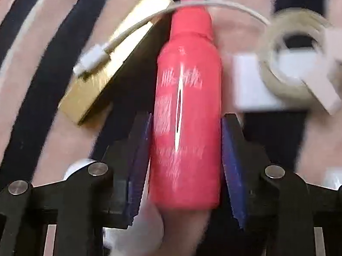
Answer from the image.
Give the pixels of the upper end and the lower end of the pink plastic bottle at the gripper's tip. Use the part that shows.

column 193, row 7 and column 181, row 211

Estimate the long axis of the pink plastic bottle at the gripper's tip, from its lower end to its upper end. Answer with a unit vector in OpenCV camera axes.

[0.08, -0.98, 0.18]

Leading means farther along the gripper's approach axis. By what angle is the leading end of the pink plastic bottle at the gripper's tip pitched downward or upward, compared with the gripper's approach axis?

Up by 48°.

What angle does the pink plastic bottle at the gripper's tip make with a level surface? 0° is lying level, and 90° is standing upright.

4°.

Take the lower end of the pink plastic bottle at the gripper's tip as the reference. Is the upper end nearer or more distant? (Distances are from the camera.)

More distant.

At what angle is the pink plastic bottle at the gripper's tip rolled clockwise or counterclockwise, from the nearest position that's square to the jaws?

CW by 5°.

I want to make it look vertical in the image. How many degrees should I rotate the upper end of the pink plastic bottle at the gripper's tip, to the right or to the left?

Turn it left by 3°.

